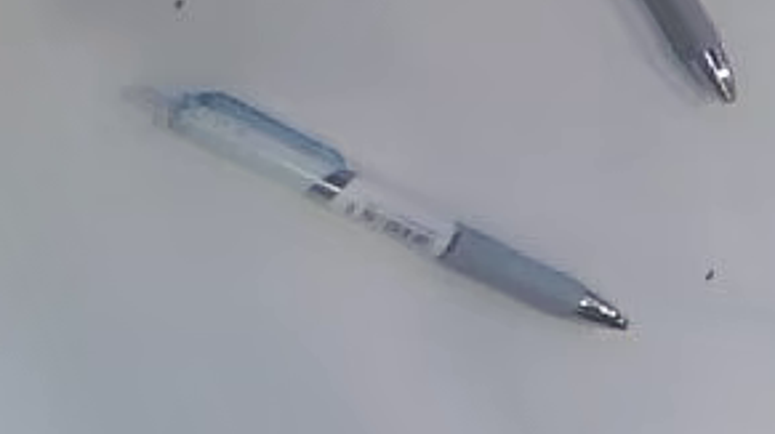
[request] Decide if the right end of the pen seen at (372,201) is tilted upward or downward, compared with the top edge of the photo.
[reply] downward
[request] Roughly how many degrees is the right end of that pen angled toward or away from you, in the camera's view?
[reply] away from me by 10°
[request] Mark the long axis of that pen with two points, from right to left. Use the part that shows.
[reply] (625,331) and (137,79)
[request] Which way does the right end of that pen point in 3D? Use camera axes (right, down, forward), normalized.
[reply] [0.87, 0.46, 0.19]
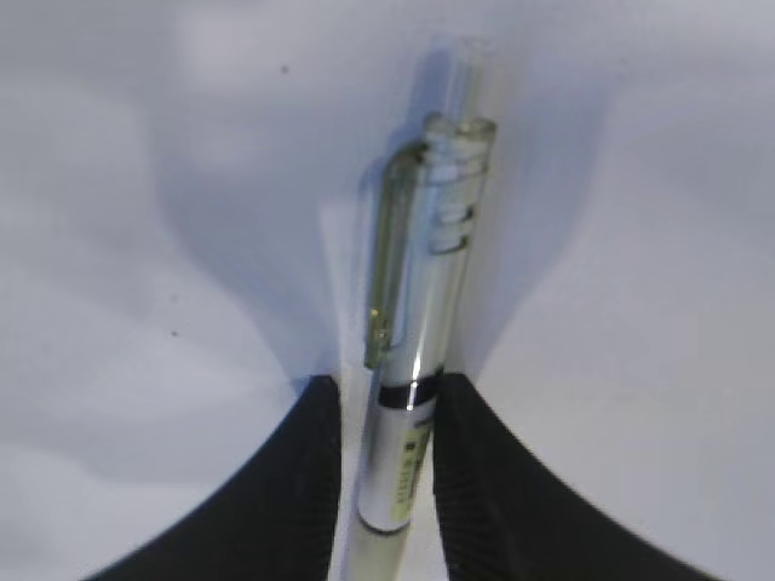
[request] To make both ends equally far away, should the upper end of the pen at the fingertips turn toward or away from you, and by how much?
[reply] turn it away from me by 29°
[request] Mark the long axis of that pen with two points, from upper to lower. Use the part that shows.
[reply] (467,40) and (378,532)
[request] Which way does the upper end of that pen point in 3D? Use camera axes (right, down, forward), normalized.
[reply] [0.14, -0.89, -0.44]
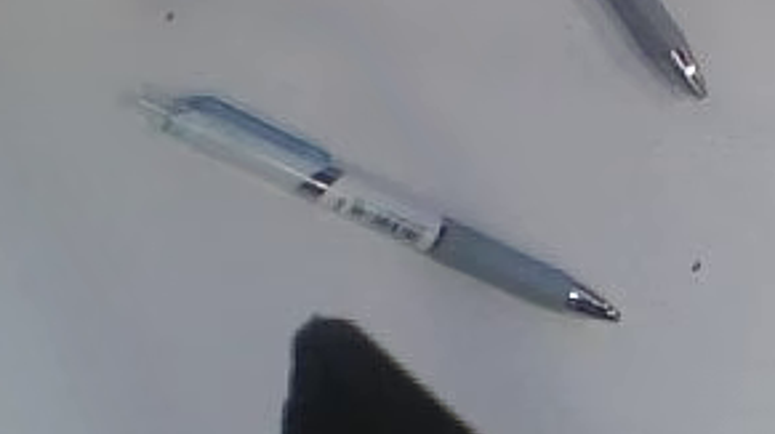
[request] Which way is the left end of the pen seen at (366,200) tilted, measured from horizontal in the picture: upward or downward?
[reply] upward
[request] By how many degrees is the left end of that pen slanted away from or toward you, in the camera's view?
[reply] toward me by 10°
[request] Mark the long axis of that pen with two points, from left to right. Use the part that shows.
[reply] (143,92) and (617,322)
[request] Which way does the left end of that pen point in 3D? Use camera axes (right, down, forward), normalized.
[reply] [-0.88, -0.43, -0.19]
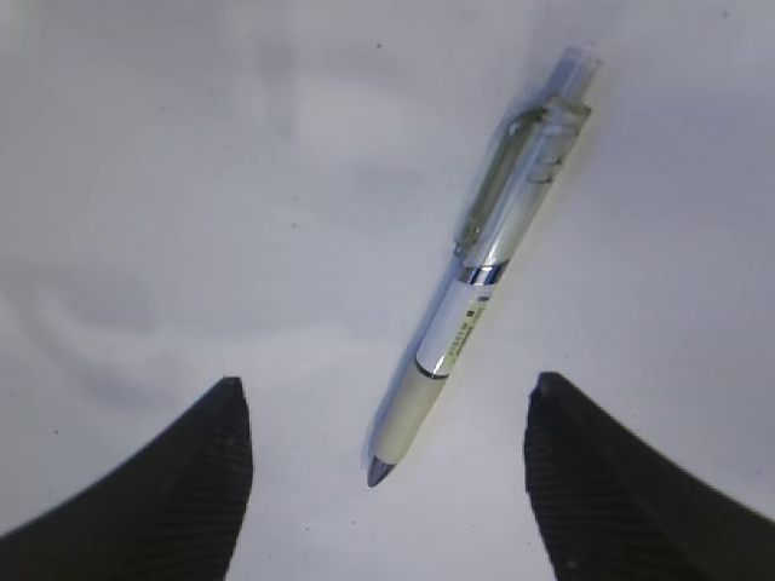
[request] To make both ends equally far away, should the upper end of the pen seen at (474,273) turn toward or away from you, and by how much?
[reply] turn it away from me by 28°
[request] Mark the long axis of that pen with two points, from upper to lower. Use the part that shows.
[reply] (582,51) and (372,487)
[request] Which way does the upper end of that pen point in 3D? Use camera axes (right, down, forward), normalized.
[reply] [0.33, -0.81, -0.49]
